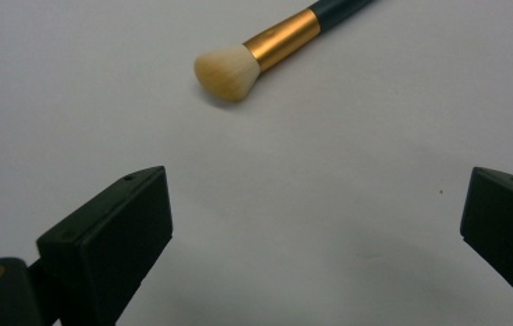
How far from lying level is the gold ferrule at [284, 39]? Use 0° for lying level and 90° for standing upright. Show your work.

Ends: left [252, 58]; right [317, 19]
Axis, right to left (right, down, forward): [-0.82, 0.56, -0.08]
Up: [-0.22, -0.36, -0.91]
Result: 3°

